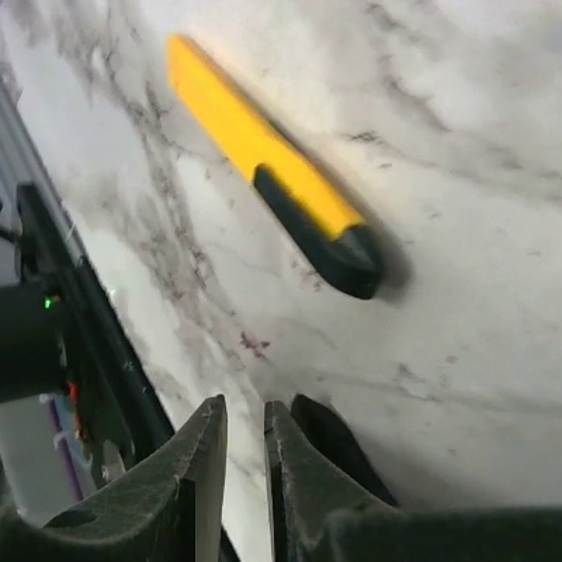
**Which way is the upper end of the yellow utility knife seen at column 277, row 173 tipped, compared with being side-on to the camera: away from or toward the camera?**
away

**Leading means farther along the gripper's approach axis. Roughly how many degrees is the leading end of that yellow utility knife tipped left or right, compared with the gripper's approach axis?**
left by 27°

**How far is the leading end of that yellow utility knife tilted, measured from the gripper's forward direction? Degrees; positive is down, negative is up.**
-3

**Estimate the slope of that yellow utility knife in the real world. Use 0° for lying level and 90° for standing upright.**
3°

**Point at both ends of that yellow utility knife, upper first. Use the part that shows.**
column 163, row 42 and column 378, row 291

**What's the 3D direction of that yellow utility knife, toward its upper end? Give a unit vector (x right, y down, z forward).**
(-0.47, -0.64, 0.60)

